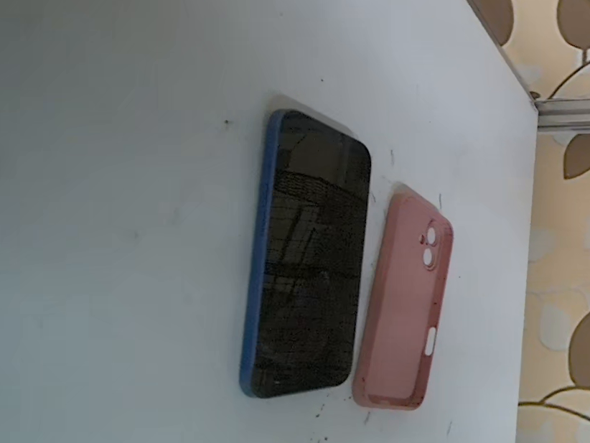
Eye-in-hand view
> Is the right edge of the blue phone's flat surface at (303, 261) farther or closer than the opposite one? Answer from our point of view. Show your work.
Normal (right, down, forward): (0.72, -0.01, -0.69)
Result: Farther.
